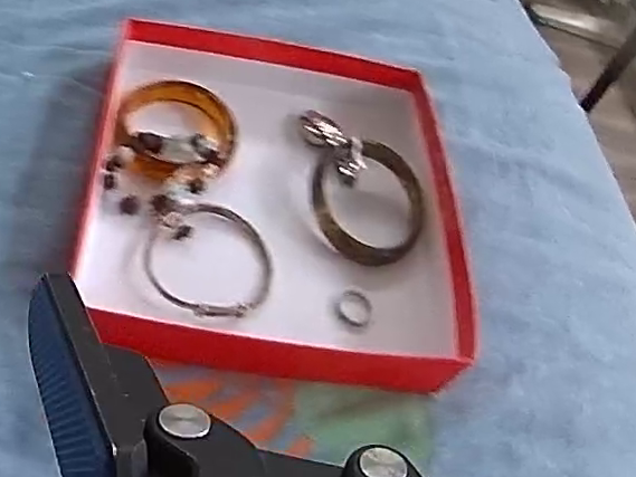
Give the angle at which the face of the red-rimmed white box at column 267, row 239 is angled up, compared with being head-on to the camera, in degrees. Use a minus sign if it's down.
35
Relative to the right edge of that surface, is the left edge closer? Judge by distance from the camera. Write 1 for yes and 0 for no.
1
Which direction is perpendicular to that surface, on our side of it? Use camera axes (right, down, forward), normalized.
[0.34, -0.55, -0.76]
